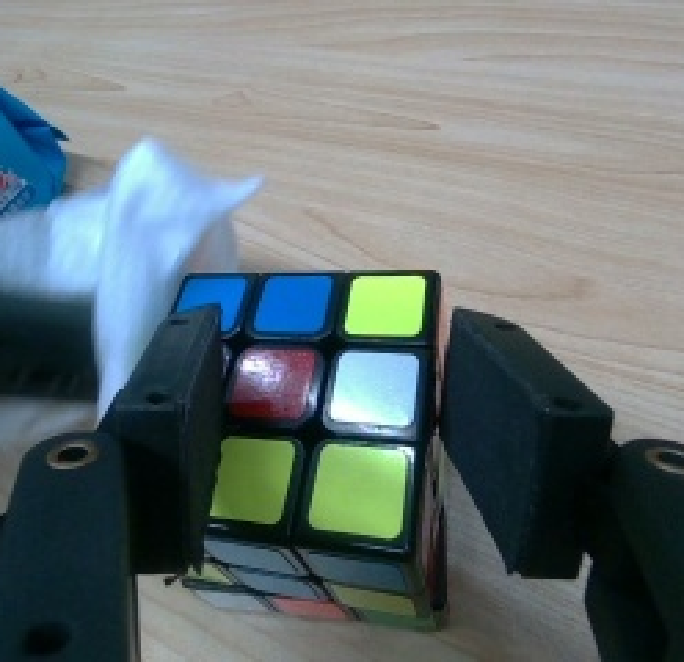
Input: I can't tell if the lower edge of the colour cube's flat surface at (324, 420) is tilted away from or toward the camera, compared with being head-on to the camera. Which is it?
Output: toward the camera
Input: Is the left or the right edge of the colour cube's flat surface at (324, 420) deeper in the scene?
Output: the left edge
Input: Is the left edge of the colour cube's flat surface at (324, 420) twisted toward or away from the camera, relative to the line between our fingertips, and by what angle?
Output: 15 deg away from the camera
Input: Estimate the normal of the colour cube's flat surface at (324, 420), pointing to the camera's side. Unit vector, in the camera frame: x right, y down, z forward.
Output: (-0.16, -0.47, -0.87)
